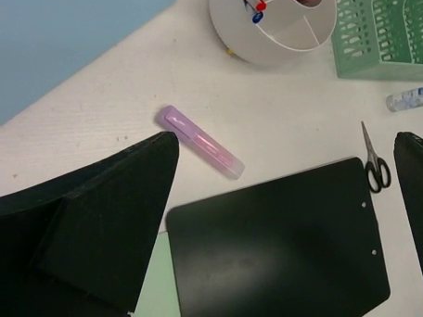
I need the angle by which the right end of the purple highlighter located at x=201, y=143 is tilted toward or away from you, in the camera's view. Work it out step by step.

Ends: right x=240, y=175; left x=161, y=109
Axis, left to right (right, down, forward): (0.72, 0.61, 0.33)
Result: away by 17 deg

